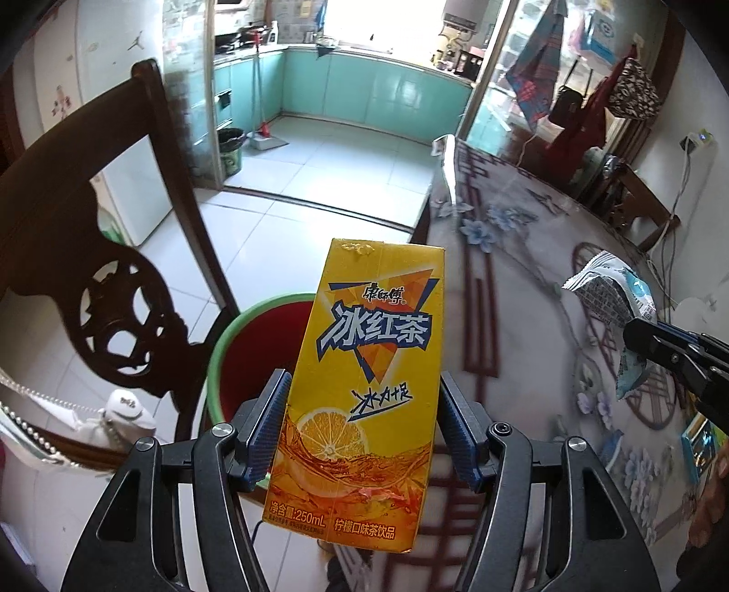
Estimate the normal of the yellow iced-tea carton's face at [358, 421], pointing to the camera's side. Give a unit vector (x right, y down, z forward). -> [-0.06, -0.52, -0.85]
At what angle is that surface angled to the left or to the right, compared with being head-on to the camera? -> to the left by 4°
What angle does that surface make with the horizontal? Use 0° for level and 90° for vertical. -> 14°
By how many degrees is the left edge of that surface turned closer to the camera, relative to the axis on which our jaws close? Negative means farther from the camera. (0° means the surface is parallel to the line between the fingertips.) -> -5
